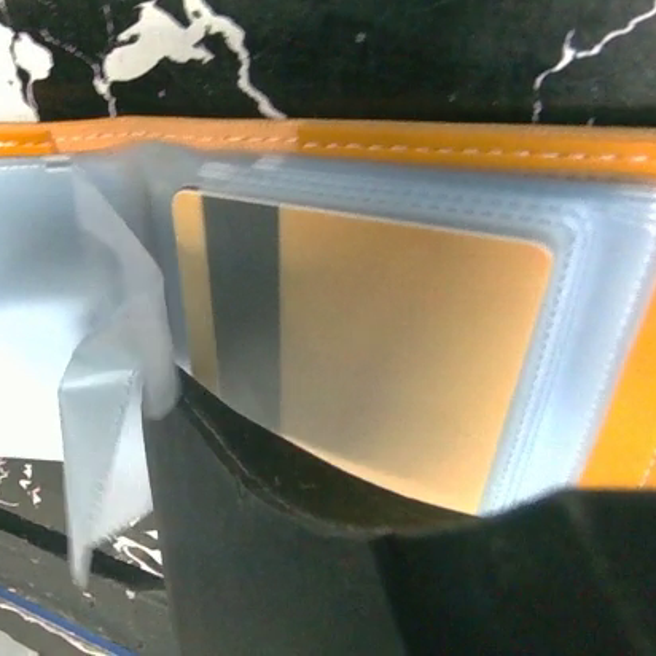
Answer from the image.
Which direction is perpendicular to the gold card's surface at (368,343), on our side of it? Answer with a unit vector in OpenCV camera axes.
[-0.24, 0.65, -0.72]
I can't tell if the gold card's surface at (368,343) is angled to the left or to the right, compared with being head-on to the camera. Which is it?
to the left
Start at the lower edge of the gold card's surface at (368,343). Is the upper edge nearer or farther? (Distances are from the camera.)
nearer
